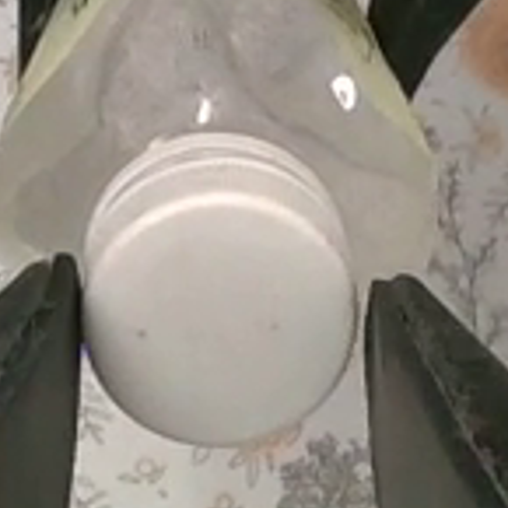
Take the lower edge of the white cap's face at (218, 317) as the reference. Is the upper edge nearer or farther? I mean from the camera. Nearer
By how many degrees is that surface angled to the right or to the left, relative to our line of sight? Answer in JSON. {"direction": "right", "degrees": 2}
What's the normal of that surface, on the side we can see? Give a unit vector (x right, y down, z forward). (0.06, 0.36, -0.93)
